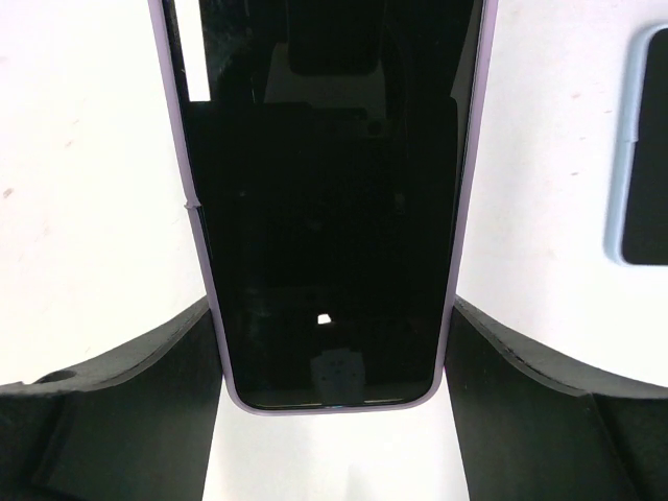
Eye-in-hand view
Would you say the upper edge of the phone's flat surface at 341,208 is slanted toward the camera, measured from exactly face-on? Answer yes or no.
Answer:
Yes.
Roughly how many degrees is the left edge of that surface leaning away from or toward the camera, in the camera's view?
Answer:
Toward the camera by 4°.
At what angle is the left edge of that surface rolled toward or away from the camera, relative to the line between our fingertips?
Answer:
Toward the camera by 3°.
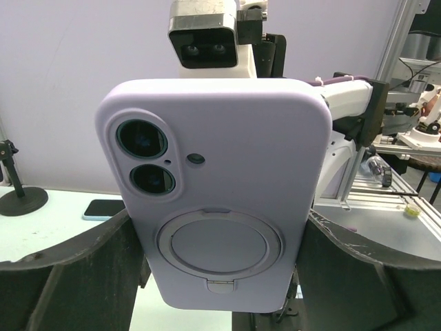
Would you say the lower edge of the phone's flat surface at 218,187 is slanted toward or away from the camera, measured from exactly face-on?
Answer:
Away from the camera.
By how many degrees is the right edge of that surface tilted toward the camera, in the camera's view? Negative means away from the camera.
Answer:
5
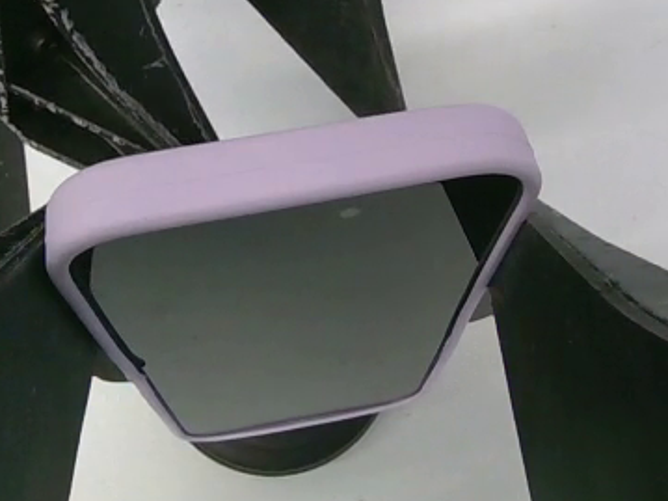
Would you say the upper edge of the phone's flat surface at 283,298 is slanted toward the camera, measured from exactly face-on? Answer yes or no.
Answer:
Yes.
